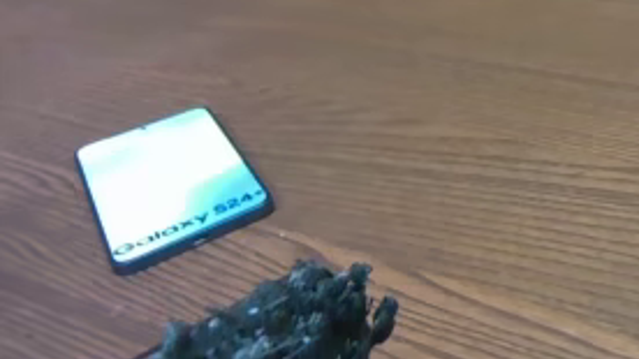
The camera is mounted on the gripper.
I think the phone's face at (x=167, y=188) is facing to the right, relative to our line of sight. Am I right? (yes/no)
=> No
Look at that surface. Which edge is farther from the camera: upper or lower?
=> Upper
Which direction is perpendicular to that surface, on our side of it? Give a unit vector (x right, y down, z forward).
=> [-0.28, -0.81, -0.51]
